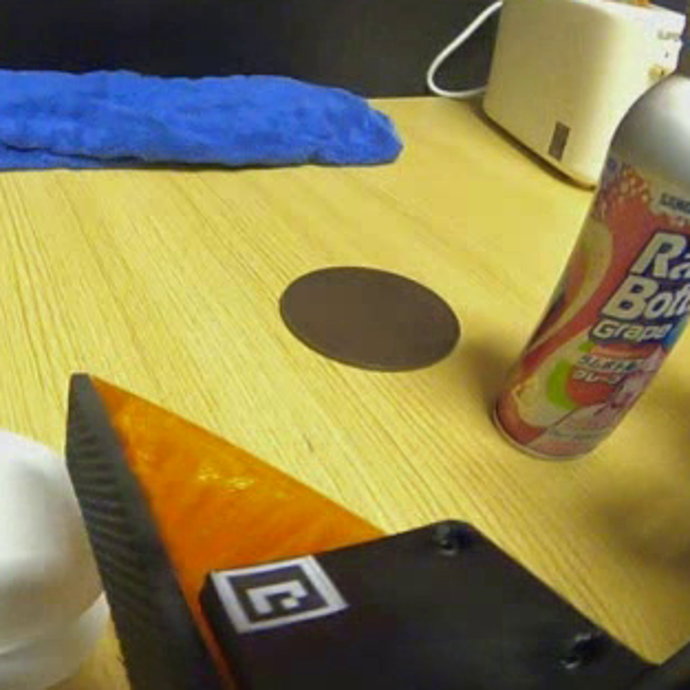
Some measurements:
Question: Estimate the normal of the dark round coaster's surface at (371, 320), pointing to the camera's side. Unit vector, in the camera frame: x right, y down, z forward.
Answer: [0.22, -0.77, -0.60]

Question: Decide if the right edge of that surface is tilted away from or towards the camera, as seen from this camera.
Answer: away

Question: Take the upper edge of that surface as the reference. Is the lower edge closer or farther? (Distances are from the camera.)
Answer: closer

